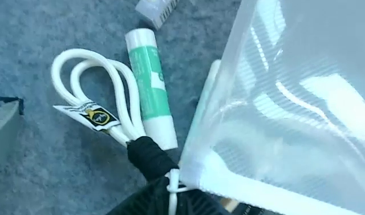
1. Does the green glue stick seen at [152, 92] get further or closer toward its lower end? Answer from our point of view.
Closer
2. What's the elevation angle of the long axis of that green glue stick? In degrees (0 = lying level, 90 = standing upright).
3°
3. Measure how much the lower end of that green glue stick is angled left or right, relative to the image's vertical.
12° right
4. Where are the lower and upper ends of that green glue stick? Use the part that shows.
[165, 150] and [138, 28]
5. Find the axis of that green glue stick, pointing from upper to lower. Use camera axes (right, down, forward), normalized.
x=0.22, y=0.94, z=-0.26
